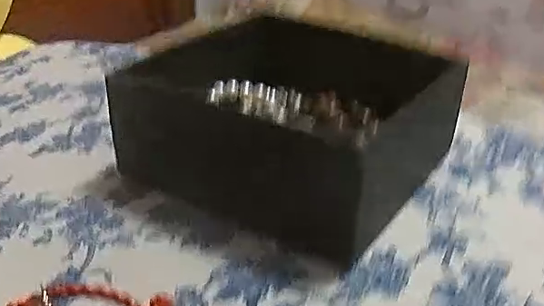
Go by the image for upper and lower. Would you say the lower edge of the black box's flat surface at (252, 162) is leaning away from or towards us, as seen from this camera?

away

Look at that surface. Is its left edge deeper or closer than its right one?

deeper

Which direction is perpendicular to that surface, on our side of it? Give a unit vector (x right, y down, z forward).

(-0.55, 0.41, -0.72)

